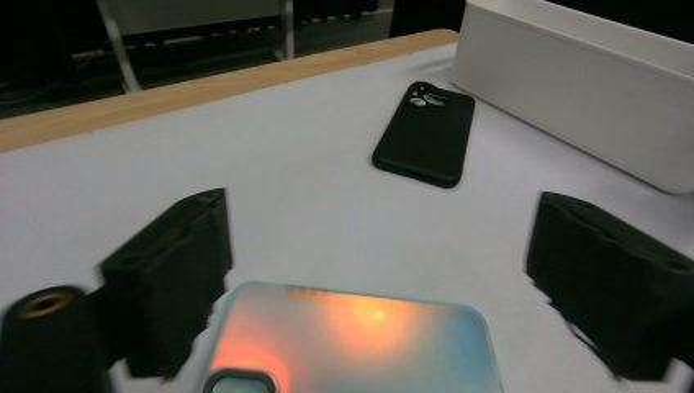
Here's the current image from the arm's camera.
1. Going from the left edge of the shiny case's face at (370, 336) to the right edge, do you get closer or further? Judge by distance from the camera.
further
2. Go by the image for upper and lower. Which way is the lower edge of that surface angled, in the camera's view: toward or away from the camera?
toward
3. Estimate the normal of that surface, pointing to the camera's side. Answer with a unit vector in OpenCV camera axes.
(0.09, -0.69, -0.71)
